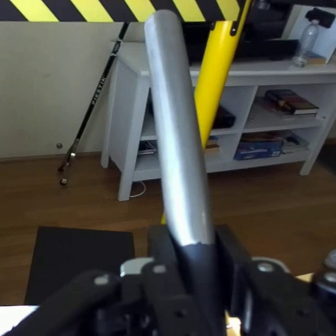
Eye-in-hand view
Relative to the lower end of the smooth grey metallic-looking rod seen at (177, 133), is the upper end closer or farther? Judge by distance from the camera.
farther
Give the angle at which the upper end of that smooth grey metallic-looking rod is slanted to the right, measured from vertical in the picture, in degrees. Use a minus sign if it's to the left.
-8
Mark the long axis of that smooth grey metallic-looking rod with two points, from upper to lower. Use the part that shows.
(161, 10) and (192, 246)
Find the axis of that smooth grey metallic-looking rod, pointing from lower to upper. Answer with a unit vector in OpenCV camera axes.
[-0.12, -0.93, 0.34]
